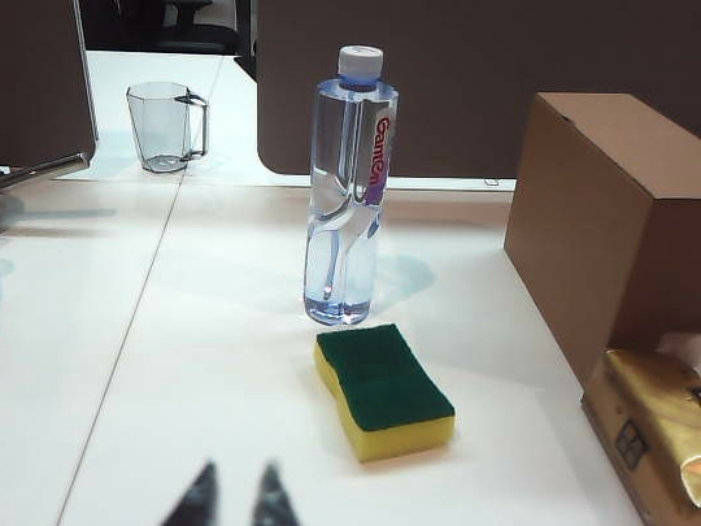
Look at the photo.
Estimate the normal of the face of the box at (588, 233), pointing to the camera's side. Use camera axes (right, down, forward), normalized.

[-1.00, -0.01, -0.07]

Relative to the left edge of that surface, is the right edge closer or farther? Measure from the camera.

Closer.

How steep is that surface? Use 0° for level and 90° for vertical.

88 degrees.

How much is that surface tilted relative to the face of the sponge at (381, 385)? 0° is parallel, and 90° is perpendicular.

88 degrees.

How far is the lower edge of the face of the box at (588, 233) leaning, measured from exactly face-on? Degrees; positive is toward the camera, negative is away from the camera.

2

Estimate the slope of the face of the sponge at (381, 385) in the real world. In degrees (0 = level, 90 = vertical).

0 degrees.

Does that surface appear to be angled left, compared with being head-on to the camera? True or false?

False.

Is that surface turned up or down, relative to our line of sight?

Up.

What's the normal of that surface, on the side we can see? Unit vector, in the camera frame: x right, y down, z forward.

[0.08, -0.85, -0.52]

